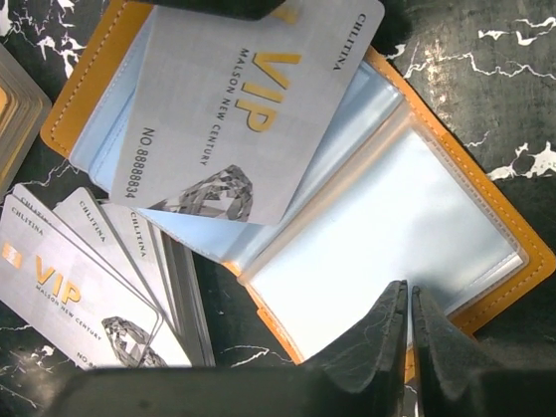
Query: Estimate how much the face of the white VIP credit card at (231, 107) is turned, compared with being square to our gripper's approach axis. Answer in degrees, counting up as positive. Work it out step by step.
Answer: Normal (right, down, forward): x=0.23, y=0.61, z=-0.76
Fingers: x=0.20, y=-0.72, z=0.67
Result: 3
